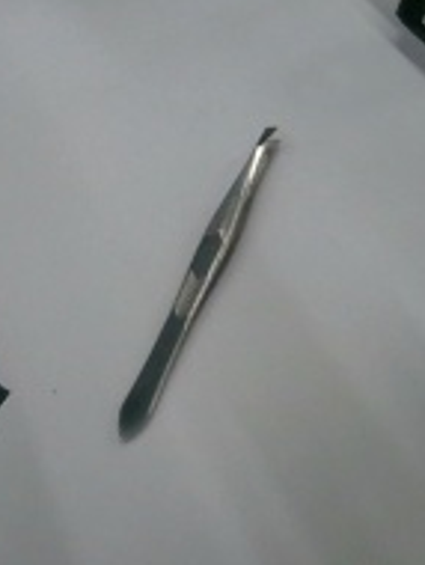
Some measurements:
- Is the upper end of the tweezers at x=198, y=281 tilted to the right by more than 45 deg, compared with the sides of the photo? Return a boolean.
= False
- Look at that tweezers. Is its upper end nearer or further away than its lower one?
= Further away
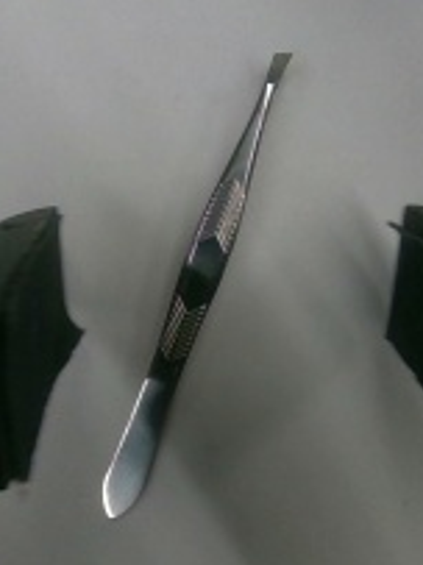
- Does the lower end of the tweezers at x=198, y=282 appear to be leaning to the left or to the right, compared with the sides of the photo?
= To the left
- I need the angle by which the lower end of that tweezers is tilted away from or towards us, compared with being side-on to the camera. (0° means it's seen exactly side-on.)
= 2 deg away from us
